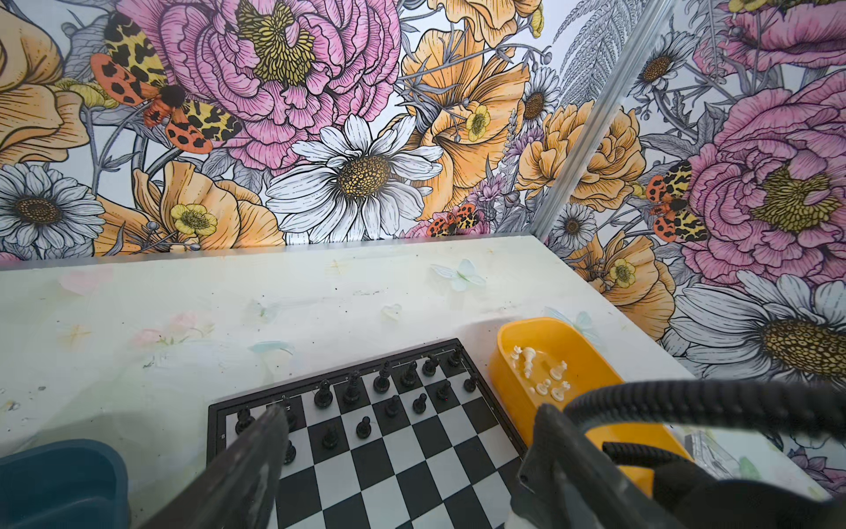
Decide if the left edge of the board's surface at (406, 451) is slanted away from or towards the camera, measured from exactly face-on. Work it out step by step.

Normal (right, down, forward): [0.25, -0.78, -0.57]
Result: Towards.

